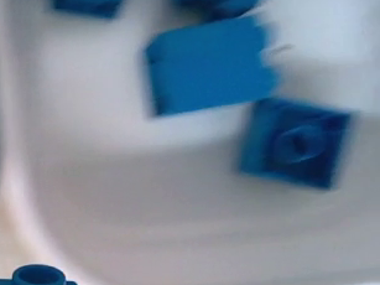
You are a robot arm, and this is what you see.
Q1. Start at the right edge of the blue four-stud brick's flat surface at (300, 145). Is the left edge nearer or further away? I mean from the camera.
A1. Nearer

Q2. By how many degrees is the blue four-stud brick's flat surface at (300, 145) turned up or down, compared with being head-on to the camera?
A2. Down by 1°

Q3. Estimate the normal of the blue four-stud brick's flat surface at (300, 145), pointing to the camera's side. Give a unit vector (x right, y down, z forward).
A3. (0.24, 0.00, -0.97)

